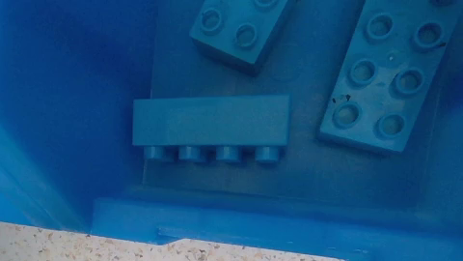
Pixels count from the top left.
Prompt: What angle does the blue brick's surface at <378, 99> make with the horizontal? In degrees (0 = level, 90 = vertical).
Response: 2°

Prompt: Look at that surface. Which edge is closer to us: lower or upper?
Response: Lower

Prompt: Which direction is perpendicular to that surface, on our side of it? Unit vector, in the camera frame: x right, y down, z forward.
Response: (-0.12, -0.17, -0.98)

